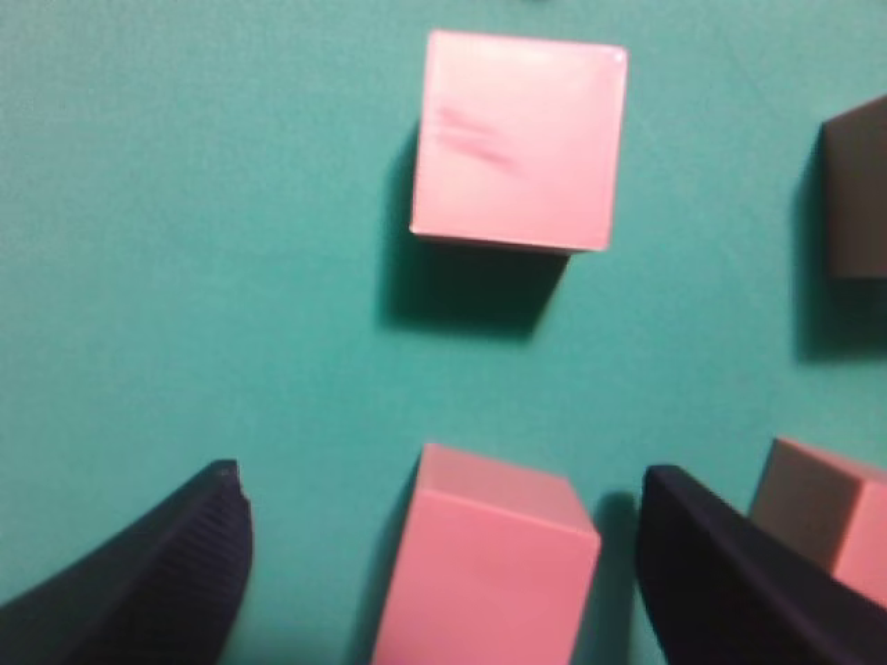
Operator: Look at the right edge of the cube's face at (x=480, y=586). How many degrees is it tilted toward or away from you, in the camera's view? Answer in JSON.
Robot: {"direction": "toward", "degrees": 1}
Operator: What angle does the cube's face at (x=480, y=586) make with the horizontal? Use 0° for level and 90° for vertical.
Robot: 4°
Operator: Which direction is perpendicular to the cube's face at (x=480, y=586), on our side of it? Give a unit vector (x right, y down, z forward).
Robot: [-0.07, 0.04, -1.00]
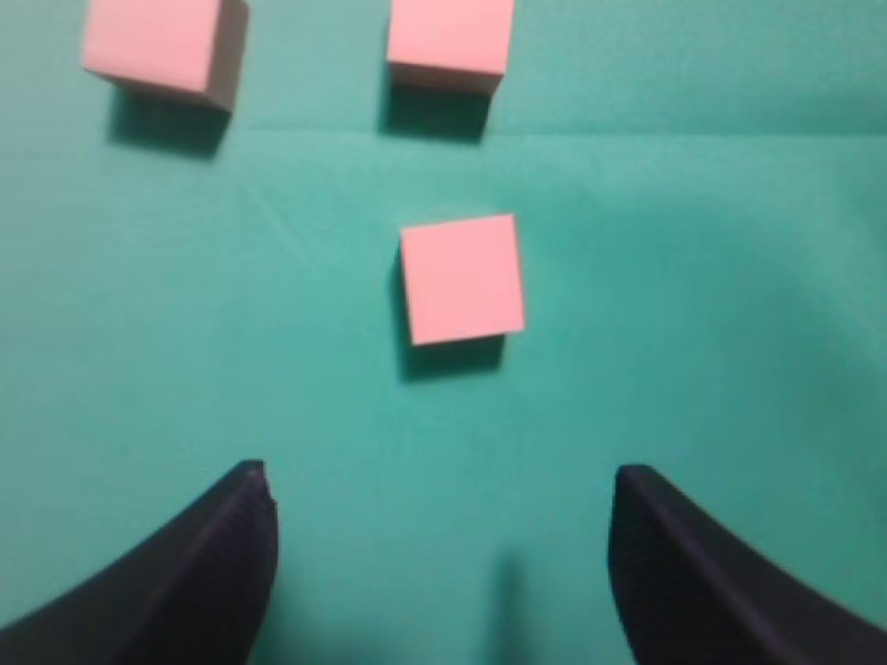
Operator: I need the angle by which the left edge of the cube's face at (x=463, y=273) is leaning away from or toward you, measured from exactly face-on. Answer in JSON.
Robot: {"direction": "toward", "degrees": 2}
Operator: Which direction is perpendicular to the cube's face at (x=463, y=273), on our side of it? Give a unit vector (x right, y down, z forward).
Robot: [0.00, 0.20, -0.98]
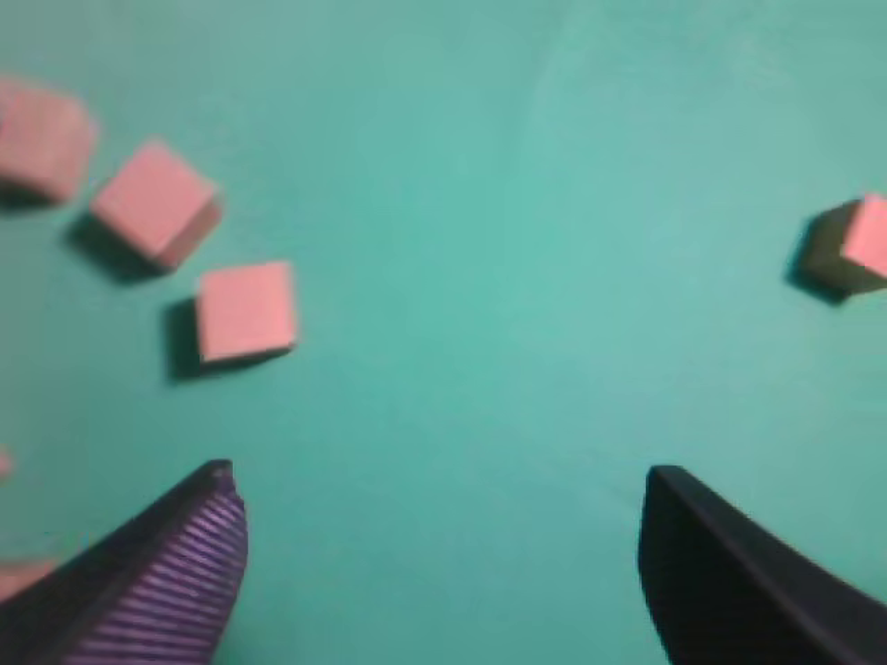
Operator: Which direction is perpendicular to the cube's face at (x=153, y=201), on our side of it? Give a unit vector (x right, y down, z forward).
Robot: [0.07, -0.02, -1.00]
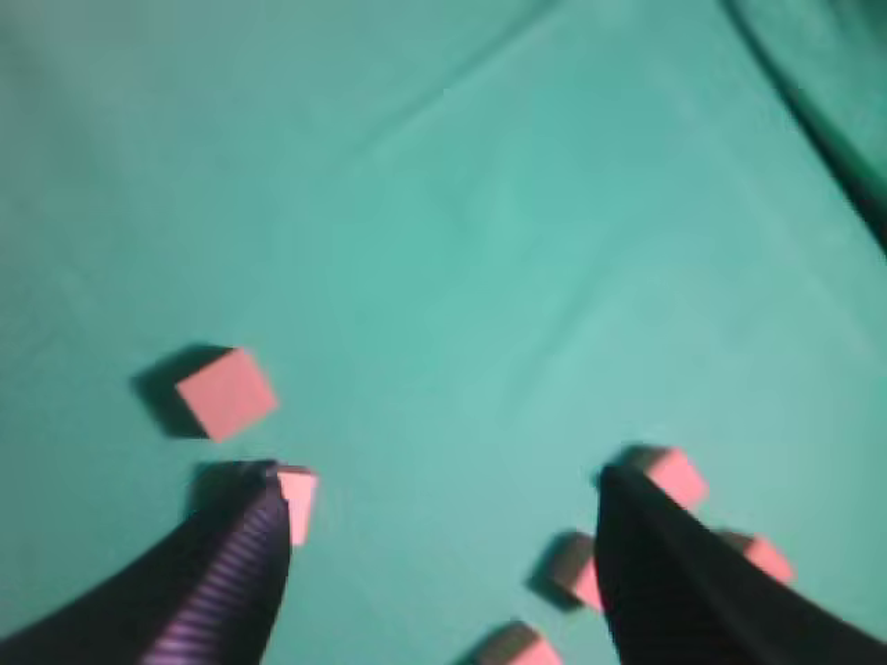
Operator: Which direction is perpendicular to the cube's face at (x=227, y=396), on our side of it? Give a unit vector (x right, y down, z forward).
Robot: [0.23, -0.03, -0.97]
